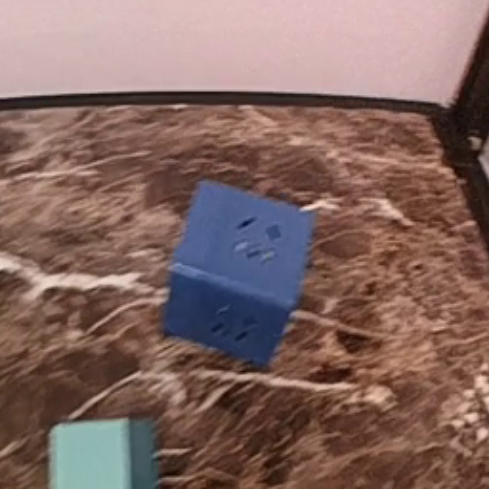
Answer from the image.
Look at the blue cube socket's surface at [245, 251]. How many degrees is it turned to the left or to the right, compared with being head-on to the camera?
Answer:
11° to the right
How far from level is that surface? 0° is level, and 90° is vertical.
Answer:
4°
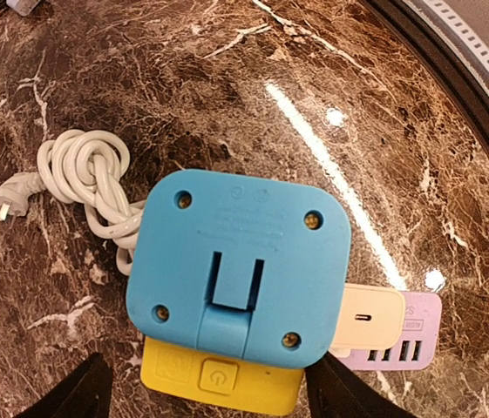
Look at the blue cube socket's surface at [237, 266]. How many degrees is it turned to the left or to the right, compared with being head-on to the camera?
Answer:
5° to the left
